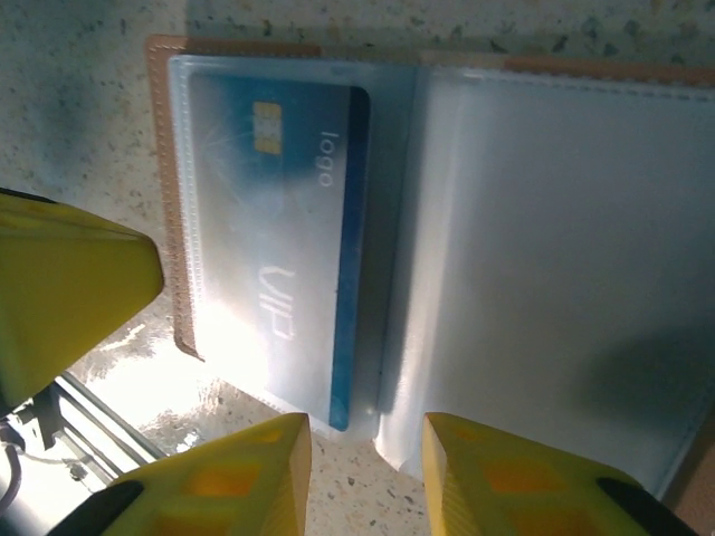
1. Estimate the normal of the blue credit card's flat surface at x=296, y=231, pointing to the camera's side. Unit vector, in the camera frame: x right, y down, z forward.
(-0.53, 0.30, -0.79)
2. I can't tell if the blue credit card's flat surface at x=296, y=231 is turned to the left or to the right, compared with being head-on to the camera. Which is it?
Left.
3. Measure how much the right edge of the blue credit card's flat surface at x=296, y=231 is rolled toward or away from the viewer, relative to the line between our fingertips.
Toward by 32°.
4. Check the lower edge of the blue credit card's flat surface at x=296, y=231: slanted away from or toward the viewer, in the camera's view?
Away.
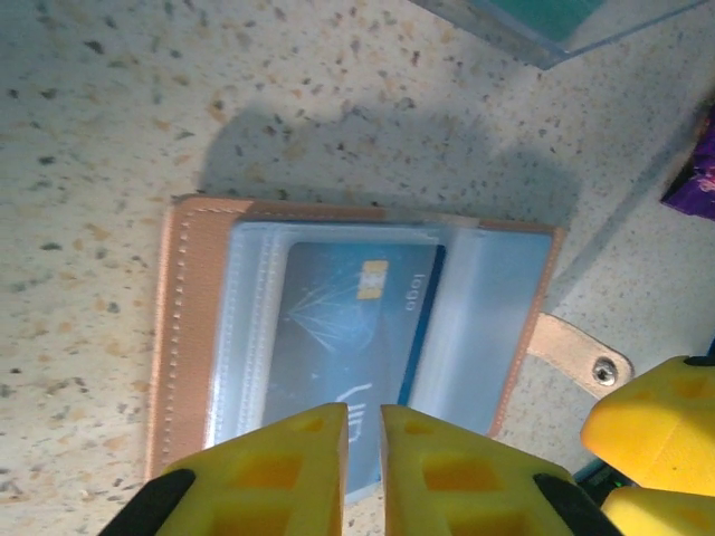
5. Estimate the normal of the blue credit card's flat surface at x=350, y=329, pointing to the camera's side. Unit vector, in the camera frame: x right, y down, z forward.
(0.59, 0.32, -0.74)
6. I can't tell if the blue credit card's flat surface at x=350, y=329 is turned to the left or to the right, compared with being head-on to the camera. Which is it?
Right.
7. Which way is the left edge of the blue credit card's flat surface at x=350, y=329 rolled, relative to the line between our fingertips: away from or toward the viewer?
Toward.
